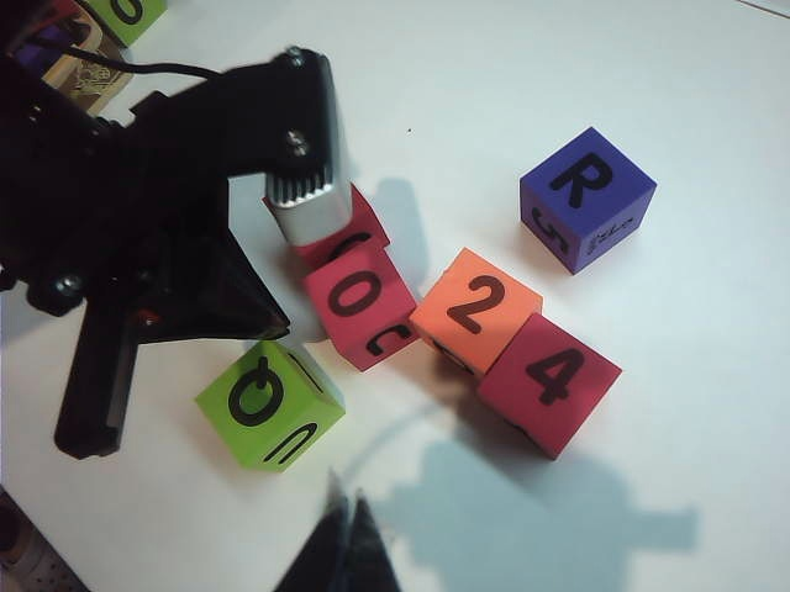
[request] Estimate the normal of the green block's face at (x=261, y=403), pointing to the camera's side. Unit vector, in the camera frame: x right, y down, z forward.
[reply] (-0.20, -0.33, -0.92)
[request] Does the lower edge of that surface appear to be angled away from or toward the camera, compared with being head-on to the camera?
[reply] toward
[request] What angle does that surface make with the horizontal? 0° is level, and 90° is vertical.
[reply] 0 degrees
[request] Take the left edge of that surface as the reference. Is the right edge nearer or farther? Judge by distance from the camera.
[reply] nearer
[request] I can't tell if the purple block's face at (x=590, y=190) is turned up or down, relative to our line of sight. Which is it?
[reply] up
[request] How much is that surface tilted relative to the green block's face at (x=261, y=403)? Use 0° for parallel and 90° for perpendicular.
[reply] 1 degree
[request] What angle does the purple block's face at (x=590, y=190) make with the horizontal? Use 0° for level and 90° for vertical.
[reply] 0 degrees
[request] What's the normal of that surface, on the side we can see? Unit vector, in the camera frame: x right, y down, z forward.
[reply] (-0.22, -0.33, -0.92)
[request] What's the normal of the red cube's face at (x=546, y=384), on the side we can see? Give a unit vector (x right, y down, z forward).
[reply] (-0.20, -0.33, -0.92)
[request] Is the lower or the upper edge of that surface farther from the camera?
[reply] upper
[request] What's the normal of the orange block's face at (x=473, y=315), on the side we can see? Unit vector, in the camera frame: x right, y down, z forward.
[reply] (-0.20, -0.33, -0.92)
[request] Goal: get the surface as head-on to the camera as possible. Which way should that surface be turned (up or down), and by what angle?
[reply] turn it 17 degrees down
